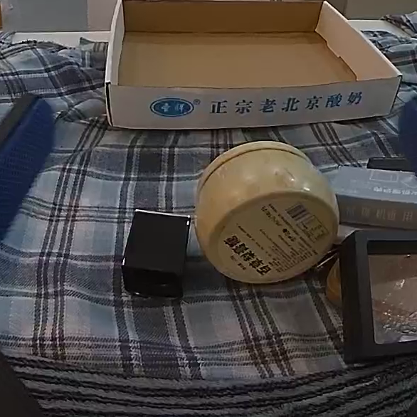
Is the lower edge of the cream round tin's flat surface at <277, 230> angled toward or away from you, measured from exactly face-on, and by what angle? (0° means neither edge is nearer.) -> Away from me by 44 deg
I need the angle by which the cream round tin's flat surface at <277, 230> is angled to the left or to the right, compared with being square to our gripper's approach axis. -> To the right by 6 deg
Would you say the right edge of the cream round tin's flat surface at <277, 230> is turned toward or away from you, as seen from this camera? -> Away from me
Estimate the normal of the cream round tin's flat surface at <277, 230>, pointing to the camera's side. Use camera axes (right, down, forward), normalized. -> (0.09, 0.65, -0.75)
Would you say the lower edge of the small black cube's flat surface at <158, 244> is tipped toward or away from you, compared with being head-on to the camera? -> Toward me
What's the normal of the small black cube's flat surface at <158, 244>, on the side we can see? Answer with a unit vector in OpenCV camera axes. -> (0.03, -0.67, -0.74)
